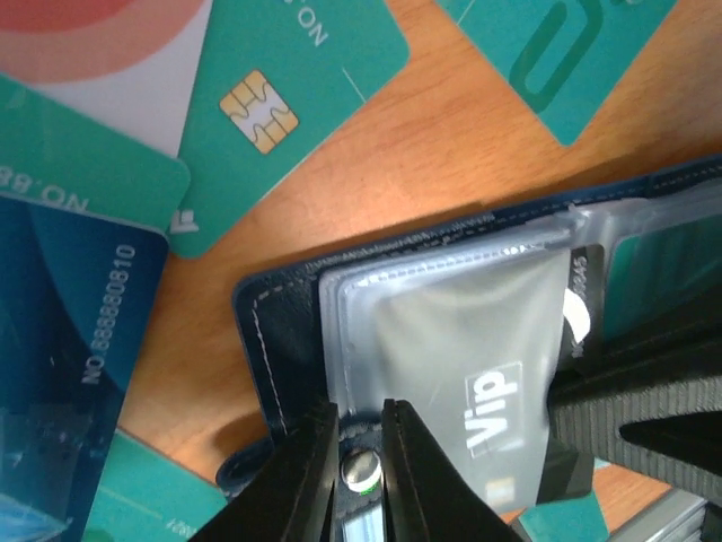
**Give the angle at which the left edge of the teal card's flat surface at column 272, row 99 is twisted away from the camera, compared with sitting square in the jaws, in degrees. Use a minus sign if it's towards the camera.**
-25

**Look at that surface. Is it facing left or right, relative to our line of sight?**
right

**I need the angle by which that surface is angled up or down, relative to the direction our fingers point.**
down by 2°

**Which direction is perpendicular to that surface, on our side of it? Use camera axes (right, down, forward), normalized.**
[0.41, 0.44, -0.80]

